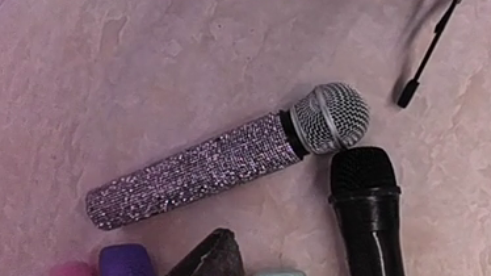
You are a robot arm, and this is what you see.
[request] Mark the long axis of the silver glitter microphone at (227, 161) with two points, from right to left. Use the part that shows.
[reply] (365, 102) and (88, 216)
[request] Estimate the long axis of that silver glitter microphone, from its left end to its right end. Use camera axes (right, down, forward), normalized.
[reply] (0.88, -0.38, -0.30)
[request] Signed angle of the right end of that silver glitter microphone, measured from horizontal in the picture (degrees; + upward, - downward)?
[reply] 22
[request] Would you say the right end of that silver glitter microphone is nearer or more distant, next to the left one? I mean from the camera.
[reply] nearer
